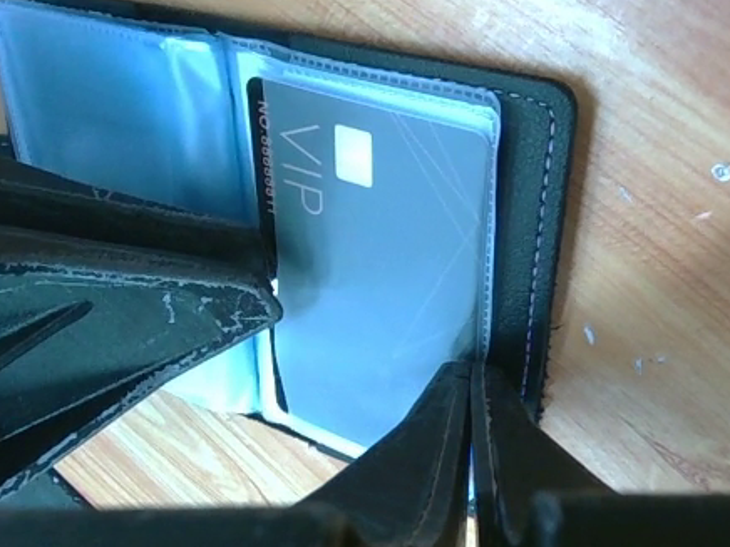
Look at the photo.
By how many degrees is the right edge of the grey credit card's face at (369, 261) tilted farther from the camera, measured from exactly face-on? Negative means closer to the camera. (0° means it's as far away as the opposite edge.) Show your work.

Normal (right, down, forward): (-0.55, 0.39, -0.74)
Result: -36

